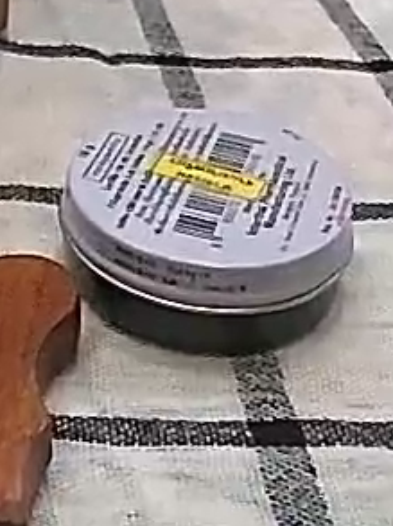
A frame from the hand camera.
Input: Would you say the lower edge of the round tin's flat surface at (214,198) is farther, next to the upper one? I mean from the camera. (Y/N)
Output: N
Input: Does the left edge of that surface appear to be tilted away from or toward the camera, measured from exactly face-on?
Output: Toward.
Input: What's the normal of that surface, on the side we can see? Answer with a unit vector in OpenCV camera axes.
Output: (0.09, -0.78, -0.62)
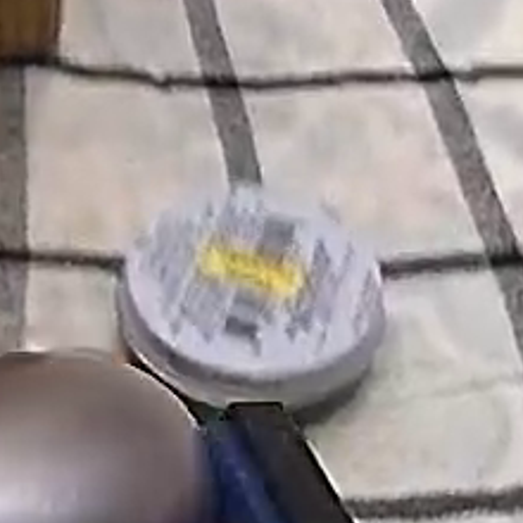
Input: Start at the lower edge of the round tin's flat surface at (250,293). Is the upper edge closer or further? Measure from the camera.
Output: Further.
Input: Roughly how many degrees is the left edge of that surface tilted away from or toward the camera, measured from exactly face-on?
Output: 8 degrees toward.
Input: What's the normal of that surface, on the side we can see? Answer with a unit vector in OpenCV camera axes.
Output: (0.11, -0.68, -0.72)
